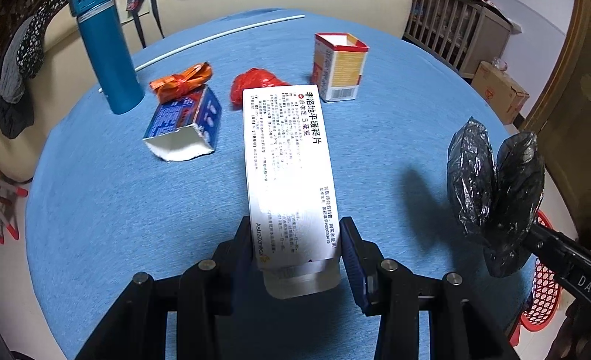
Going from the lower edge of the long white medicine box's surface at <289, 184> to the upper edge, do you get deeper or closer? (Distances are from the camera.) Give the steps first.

Normal (right, down, forward): [0.12, -0.17, -0.98]
Result: Deeper

